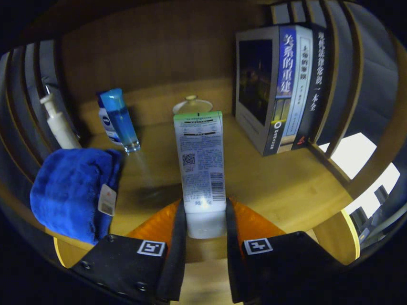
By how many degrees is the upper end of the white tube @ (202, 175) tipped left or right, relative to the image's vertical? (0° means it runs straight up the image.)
3 degrees left
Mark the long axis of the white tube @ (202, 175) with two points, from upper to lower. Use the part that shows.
(199, 111) and (206, 239)
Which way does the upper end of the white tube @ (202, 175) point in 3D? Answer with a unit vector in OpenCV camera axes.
[-0.04, -1.00, 0.02]
